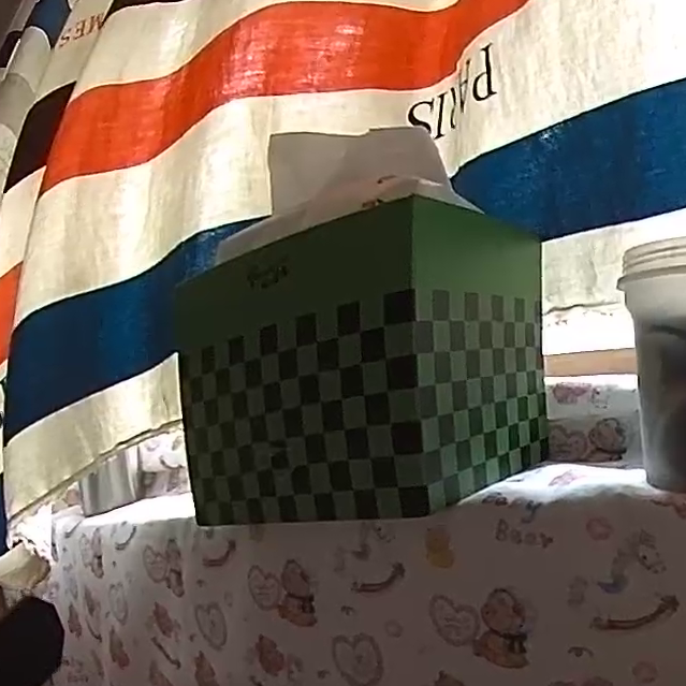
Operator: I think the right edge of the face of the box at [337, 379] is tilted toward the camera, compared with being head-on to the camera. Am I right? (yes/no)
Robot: Yes
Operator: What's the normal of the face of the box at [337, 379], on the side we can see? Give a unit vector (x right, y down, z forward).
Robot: x=-0.65, y=0.02, z=-0.76
